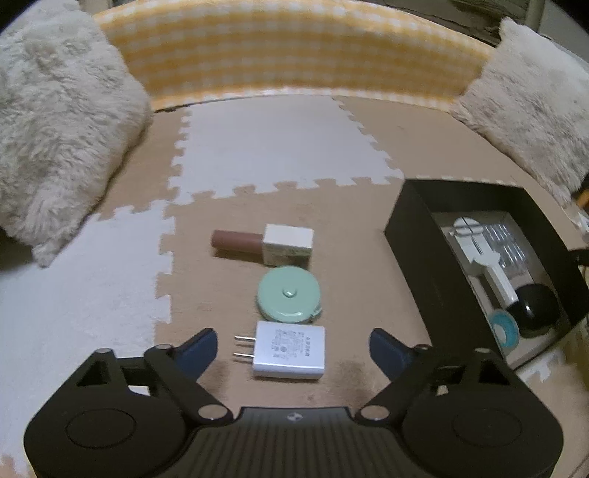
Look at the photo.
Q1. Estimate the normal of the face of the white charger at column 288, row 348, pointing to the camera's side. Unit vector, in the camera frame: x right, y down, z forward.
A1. (0.08, -0.64, -0.76)

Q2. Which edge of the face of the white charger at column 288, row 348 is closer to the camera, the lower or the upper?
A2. Lower

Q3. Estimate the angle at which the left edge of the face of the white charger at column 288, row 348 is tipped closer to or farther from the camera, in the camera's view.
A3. Closer by 4 degrees

